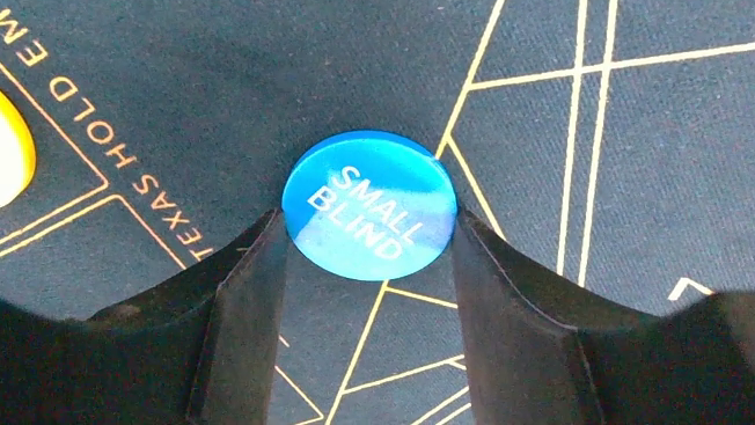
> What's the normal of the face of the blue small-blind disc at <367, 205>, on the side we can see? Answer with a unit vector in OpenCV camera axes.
(-0.05, 0.55, -0.83)
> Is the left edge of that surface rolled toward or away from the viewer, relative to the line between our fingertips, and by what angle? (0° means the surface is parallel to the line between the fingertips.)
2° away from the viewer
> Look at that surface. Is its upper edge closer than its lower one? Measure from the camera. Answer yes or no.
yes
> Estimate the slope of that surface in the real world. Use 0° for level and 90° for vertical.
3°
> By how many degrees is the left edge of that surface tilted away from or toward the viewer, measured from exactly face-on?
5° away from the viewer
